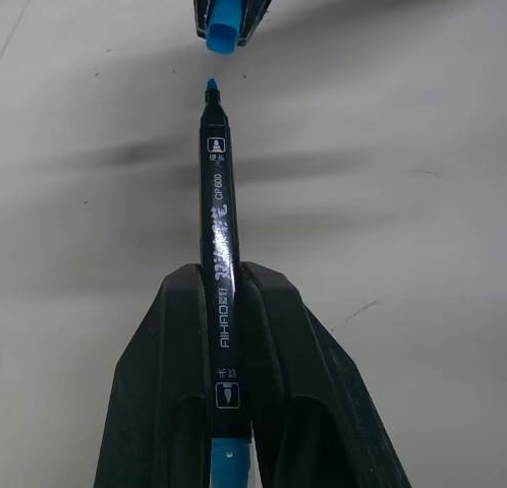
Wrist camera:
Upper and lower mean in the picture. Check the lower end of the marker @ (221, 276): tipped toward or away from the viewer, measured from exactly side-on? Toward.
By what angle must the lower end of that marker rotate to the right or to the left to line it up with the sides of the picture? Turn it 2° left.
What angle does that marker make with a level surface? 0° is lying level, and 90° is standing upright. 3°.
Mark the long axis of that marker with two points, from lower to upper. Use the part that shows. (229, 487) and (213, 79)
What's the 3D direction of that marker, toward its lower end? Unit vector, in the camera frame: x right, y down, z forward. [0.07, 0.88, -0.48]
